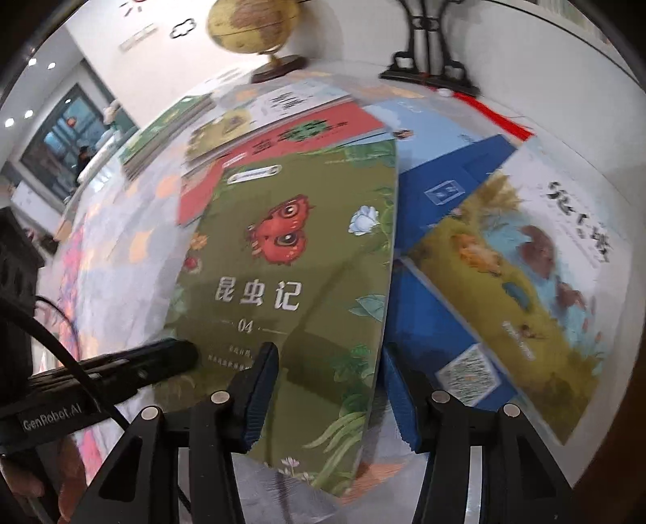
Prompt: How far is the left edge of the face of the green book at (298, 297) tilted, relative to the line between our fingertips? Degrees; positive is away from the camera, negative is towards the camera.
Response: 19

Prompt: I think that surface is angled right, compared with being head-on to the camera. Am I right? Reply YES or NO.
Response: NO

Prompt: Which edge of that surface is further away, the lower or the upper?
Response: the upper edge

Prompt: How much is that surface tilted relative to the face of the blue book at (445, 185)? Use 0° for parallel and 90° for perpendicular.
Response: 7°

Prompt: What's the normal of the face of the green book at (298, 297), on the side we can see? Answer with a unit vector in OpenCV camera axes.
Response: [-0.33, -0.41, -0.85]

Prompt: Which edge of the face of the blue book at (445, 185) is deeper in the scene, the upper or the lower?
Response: the upper edge

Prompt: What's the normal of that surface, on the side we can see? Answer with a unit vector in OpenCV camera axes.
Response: [-0.24, -0.48, -0.85]

